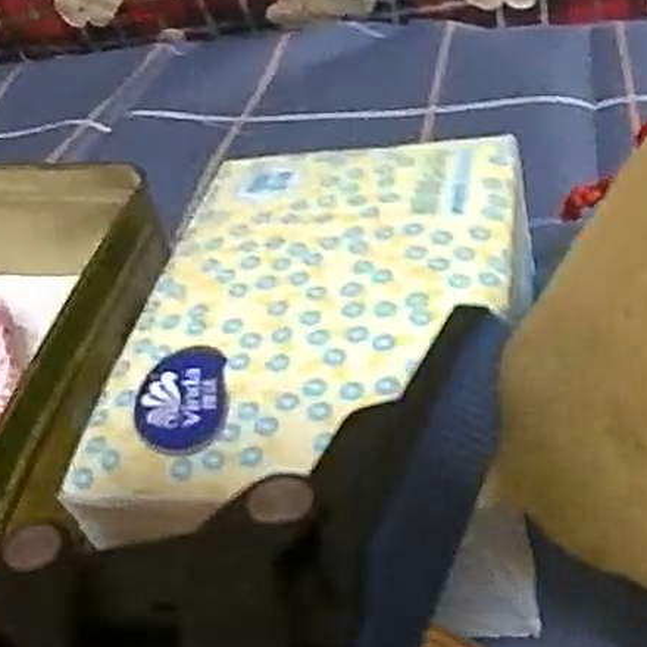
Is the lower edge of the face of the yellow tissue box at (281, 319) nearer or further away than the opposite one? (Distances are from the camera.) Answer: nearer
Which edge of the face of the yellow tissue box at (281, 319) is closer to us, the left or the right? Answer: the right edge
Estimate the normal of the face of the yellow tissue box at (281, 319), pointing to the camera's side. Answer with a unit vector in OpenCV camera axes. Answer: (-0.26, -0.75, -0.62)
